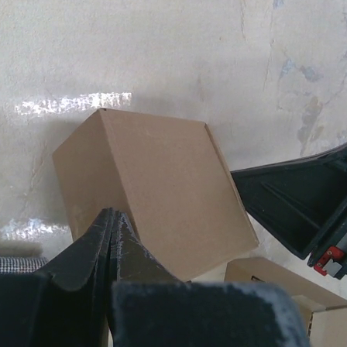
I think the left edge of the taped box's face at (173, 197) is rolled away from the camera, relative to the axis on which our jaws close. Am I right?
No
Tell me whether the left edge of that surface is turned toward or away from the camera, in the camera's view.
Toward
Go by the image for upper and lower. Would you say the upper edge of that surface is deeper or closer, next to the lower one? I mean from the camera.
Deeper
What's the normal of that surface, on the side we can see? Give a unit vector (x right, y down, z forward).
x=0.69, y=-0.40, z=-0.60
